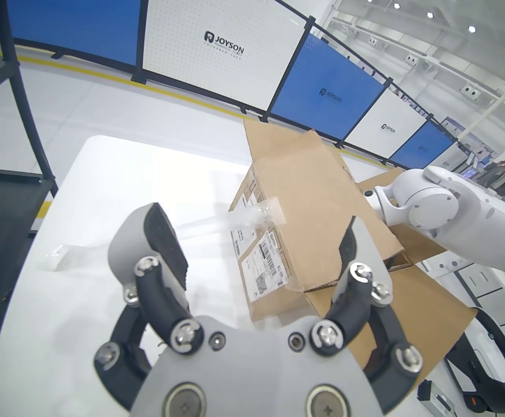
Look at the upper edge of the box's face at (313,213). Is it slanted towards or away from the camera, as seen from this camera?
Away from the camera.
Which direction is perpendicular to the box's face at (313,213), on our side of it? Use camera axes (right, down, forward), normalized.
(-0.28, -0.49, -0.82)
